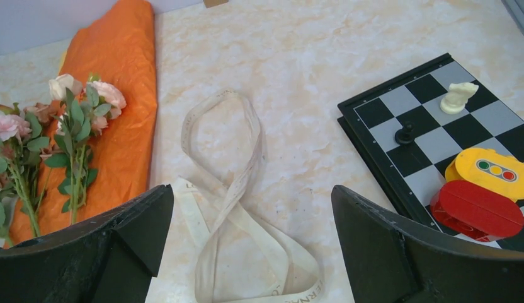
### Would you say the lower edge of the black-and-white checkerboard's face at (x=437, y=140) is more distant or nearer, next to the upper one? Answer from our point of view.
Nearer

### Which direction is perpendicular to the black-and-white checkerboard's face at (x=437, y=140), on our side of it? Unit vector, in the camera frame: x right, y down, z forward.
x=-0.24, y=-0.43, z=-0.87

